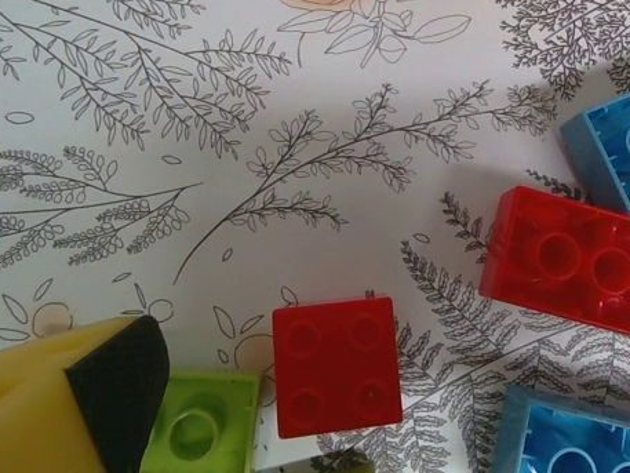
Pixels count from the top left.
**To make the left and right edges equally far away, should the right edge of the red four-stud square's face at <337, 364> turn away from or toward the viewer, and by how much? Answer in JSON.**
{"turn": "none", "degrees": 0}

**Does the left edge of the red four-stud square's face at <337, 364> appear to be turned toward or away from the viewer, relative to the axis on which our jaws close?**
Toward

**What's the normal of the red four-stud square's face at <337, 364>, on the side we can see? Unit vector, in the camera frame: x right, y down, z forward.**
(-0.04, -0.12, -0.99)

